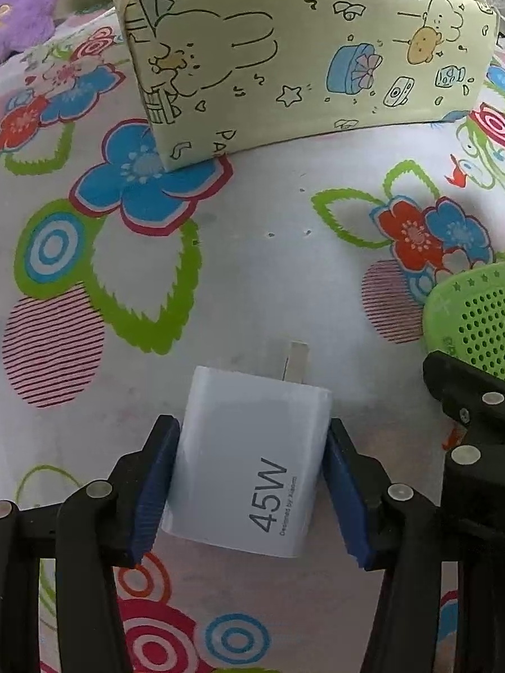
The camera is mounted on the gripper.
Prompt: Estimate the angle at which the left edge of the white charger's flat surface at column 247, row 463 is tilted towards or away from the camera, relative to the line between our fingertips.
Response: 6° away from the camera.

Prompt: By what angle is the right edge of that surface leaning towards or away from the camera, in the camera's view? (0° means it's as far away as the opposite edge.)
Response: 5° towards the camera.

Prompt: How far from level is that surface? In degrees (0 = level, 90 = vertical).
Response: 6°.

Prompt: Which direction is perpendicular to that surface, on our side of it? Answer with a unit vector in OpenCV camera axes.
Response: x=-0.08, y=-0.34, z=-0.94

